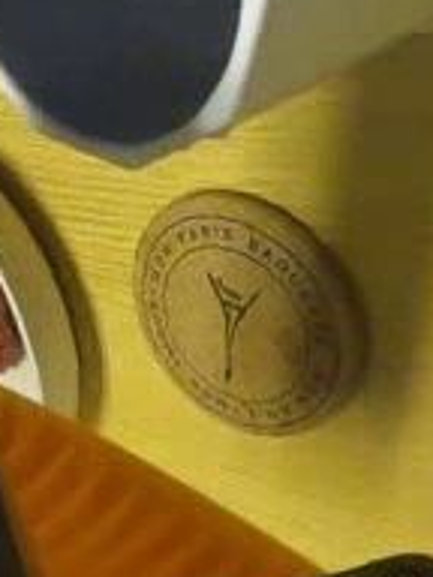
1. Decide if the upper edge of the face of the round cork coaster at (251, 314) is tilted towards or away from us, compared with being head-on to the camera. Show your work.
Normal (right, down, forward): (-0.69, 0.38, -0.62)
Result: towards us
